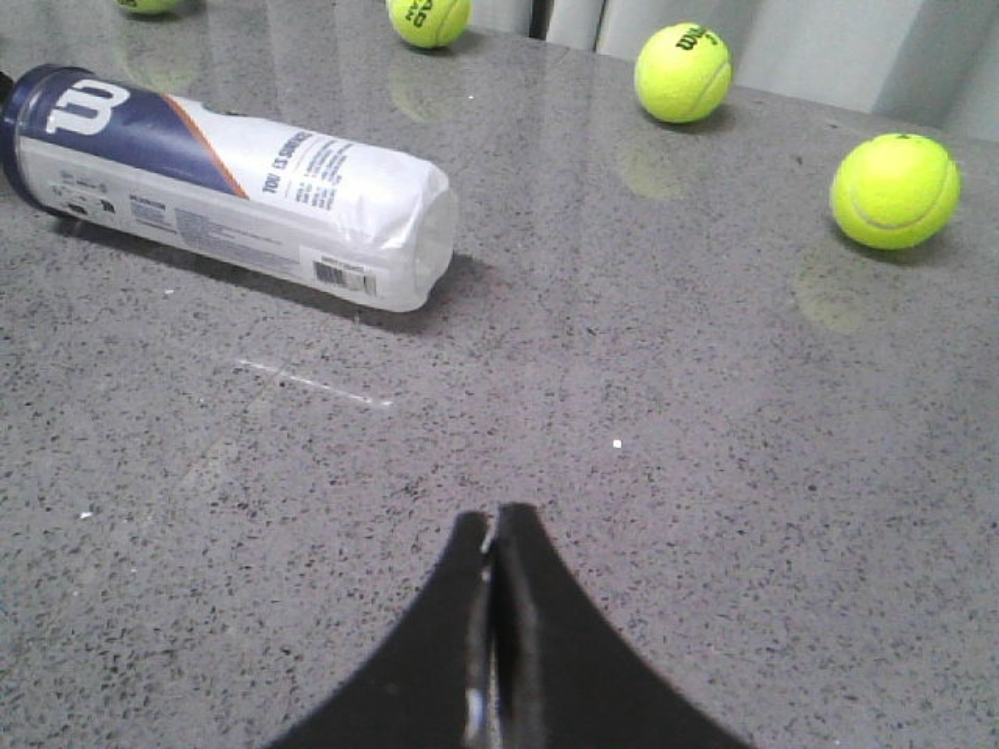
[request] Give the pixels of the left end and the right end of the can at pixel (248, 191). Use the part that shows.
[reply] (0, 113) and (451, 256)
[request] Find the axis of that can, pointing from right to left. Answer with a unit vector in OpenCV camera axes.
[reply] x=-0.94, y=-0.32, z=0.15
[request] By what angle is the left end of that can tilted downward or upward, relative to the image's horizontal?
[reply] upward by 18 degrees
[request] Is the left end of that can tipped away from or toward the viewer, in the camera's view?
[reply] away from the viewer
